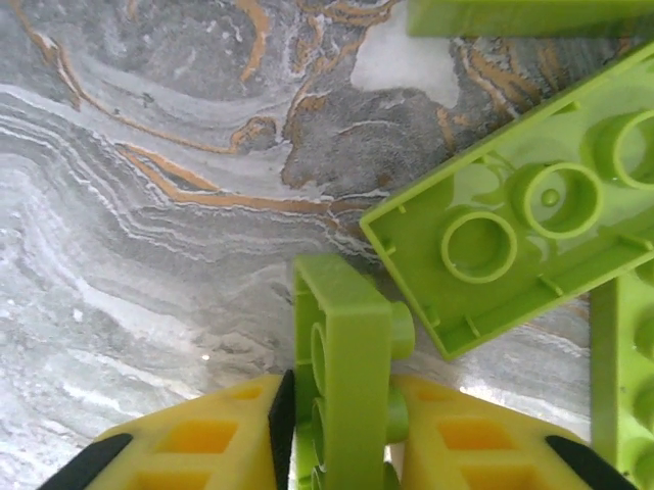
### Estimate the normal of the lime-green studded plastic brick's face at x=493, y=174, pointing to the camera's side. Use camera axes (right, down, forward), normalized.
x=-0.04, y=0.24, z=-0.97

